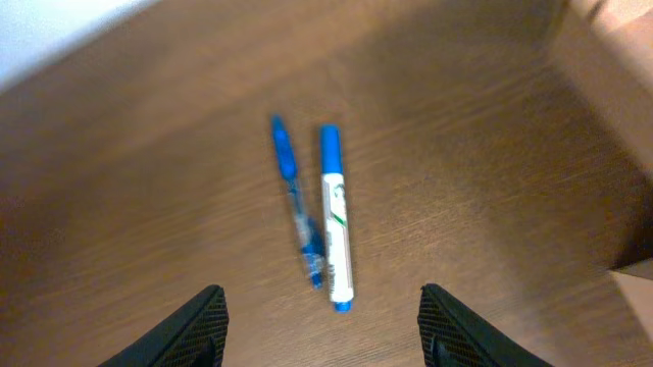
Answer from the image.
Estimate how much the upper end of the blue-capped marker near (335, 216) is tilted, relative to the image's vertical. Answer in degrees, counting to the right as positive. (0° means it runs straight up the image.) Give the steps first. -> Ends: upper (328, 125); lower (343, 312)
Result: -5
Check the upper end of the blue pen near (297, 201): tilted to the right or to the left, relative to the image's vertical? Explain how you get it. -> Ends: upper (273, 115); lower (322, 287)
Result: to the left
